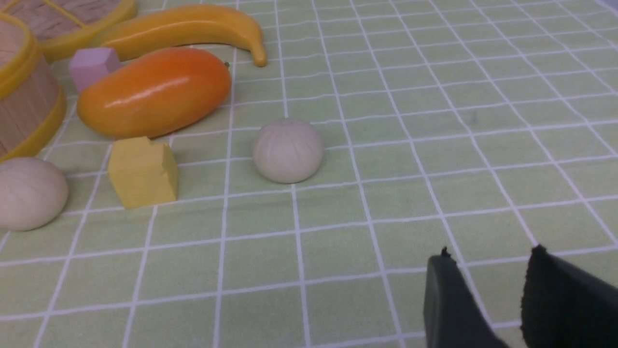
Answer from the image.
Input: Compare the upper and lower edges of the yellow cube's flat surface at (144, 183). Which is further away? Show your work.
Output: Normal (right, down, forward): [0.18, 0.65, -0.74]
Result: Lower.
